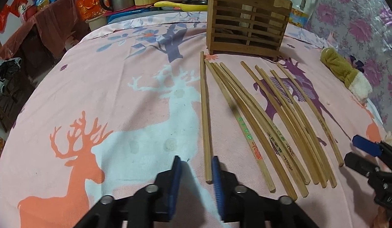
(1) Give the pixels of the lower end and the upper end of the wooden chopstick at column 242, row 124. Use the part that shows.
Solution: column 273, row 192 and column 204, row 59
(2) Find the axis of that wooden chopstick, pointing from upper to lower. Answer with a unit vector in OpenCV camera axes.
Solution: (0.26, 0.76, -0.60)
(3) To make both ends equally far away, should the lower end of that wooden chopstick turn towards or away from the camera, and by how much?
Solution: Turn it 34 degrees away from the camera.
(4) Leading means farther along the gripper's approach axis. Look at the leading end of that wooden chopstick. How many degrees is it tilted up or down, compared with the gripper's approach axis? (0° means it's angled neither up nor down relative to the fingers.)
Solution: 39 degrees up.
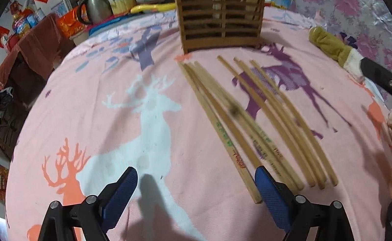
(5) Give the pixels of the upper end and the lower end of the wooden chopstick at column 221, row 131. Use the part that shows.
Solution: column 179, row 62 and column 259, row 203
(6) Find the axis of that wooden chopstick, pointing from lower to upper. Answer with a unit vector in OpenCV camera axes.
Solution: (-0.37, -0.75, 0.56)
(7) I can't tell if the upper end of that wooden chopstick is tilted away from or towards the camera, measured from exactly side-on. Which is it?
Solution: Away from the camera.
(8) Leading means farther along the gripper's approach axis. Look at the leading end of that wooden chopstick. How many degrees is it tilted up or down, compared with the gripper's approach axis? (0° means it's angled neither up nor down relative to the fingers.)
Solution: 40 degrees up.
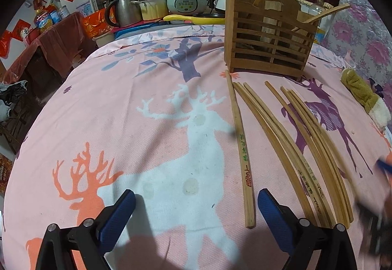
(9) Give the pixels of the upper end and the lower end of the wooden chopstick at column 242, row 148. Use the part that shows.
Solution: column 226, row 70 and column 250, row 227
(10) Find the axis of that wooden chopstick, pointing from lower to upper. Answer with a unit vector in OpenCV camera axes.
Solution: (0.03, -0.80, 0.60)
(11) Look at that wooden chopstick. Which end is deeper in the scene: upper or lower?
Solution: The upper end.
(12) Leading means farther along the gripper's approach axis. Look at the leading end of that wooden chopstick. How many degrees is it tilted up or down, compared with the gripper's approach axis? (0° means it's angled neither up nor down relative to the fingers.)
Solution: 43 degrees up.
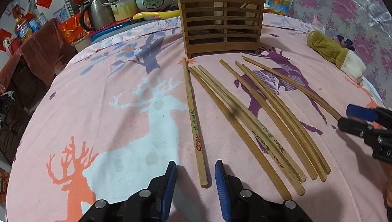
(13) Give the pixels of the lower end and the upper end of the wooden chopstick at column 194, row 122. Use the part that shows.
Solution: column 204, row 187 and column 184, row 57
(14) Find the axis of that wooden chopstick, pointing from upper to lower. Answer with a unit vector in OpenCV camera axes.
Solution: (0.13, 0.73, -0.67)
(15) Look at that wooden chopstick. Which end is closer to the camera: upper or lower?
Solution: The lower end.
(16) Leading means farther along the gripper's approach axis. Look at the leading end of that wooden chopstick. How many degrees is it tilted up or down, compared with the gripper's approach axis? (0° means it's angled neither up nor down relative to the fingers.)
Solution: 39 degrees up.
